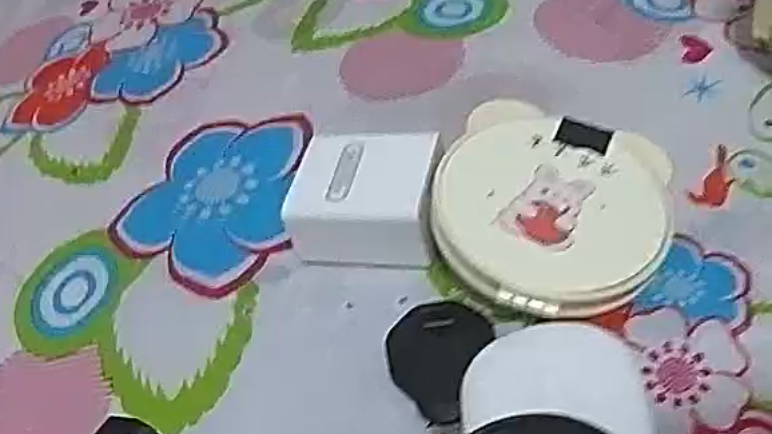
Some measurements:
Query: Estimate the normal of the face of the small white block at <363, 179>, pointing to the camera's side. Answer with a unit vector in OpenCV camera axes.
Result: x=-0.23, y=-0.67, z=-0.70
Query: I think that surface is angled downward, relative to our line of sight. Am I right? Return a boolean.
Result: False
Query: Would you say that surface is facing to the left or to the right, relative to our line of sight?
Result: To the left.
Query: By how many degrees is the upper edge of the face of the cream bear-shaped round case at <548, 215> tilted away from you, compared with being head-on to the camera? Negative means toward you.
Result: 41
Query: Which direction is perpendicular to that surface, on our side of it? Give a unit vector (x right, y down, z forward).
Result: x=0.02, y=-0.65, z=-0.76
